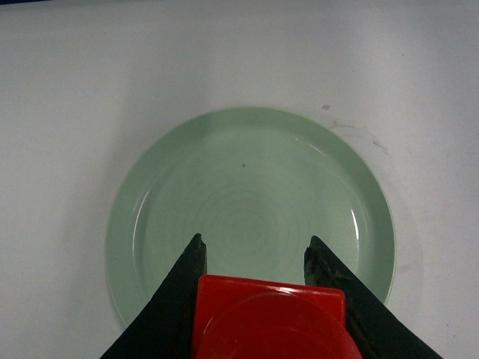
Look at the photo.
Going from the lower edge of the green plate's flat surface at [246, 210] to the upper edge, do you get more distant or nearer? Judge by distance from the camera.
more distant
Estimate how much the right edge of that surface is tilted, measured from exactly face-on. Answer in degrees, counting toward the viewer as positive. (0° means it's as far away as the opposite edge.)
4
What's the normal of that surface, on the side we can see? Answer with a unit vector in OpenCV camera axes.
(-0.09, -0.41, -0.91)
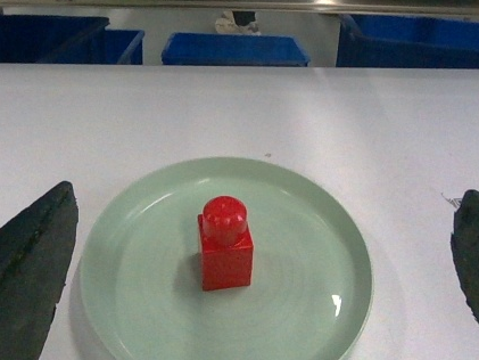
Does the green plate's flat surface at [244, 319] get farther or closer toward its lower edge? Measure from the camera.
closer
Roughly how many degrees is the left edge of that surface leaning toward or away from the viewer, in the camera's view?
3° toward the viewer
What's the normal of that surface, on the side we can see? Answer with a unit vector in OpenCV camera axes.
(0.03, -0.74, -0.67)
